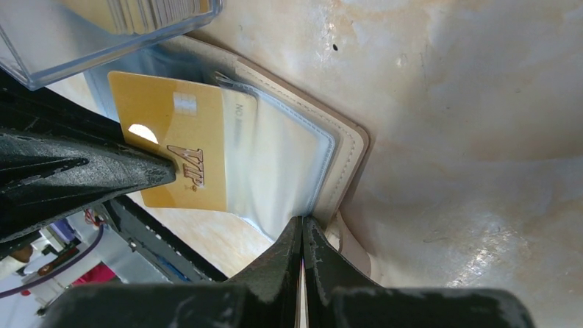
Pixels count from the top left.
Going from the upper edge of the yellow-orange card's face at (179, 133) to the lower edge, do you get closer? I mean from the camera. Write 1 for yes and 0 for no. 0
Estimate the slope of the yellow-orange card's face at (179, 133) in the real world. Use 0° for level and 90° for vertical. 38 degrees
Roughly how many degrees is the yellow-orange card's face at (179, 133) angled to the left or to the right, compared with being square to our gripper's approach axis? To the right by 3 degrees
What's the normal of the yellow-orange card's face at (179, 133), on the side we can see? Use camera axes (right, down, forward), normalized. [0.01, 0.71, -0.71]
